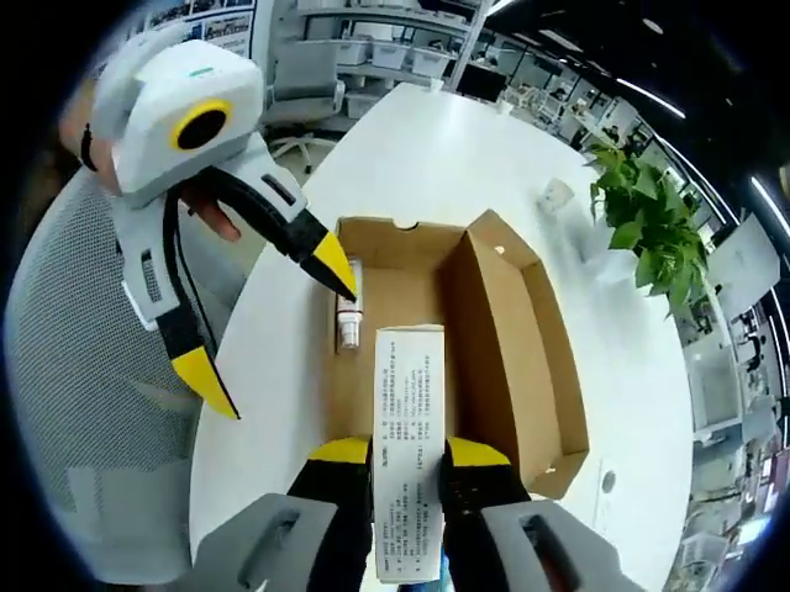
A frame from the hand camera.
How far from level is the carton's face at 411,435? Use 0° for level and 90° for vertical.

14 deg.

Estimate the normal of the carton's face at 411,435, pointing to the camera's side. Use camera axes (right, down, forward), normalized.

(-0.02, -0.41, -0.91)

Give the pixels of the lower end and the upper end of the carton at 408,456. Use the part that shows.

406,584 and 410,324

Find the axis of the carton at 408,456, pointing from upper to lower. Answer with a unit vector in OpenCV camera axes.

(-0.03, 0.91, -0.41)

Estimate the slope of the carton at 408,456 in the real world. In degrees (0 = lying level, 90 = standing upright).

7 deg.

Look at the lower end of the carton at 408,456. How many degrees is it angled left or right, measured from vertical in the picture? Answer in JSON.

{"direction": "left", "degrees": 1}

